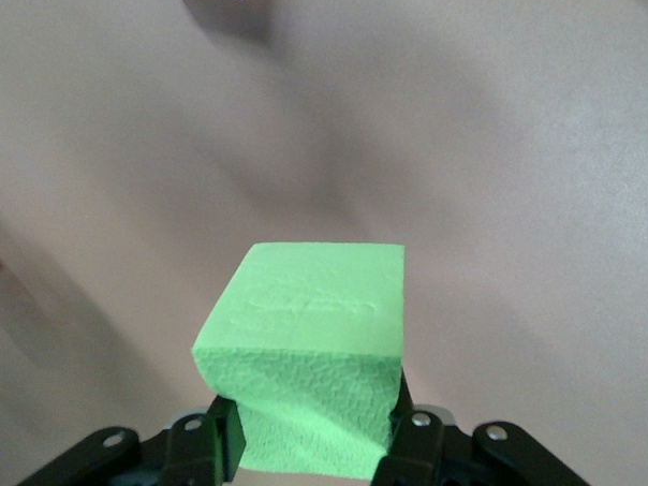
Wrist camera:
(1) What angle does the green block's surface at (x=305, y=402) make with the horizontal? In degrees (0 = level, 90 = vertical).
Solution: 16 degrees
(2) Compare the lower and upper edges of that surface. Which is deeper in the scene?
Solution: The lower edge
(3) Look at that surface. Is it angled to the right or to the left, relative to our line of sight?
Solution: To the left
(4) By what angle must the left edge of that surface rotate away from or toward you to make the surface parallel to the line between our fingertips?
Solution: Turn it 8 degrees toward me
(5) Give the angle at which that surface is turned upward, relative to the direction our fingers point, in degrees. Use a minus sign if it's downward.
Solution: -23
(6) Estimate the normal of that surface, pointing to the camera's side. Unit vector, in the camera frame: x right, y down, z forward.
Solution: [-0.17, 0.52, -0.84]
